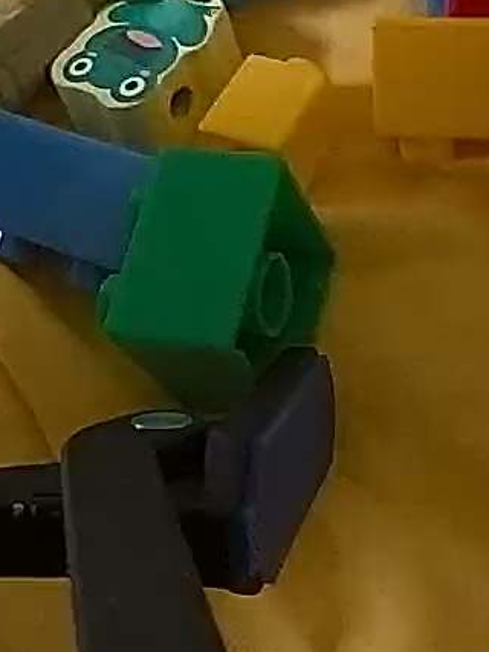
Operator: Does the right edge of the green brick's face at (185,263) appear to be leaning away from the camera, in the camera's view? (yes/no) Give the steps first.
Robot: Normal (right, down, forward): [-0.24, -0.37, -0.90]
Result: No
